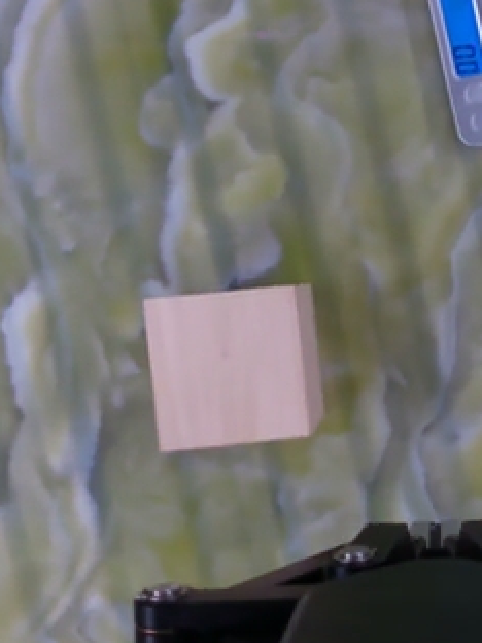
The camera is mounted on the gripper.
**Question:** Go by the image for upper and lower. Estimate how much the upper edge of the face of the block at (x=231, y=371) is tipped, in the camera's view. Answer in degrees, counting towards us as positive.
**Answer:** 5

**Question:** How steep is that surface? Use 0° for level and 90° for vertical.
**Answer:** 1°.

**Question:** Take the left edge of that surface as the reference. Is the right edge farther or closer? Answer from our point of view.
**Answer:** Closer.

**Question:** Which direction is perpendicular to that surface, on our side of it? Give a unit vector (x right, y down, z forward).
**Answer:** x=-0.22, y=0.04, z=-0.98

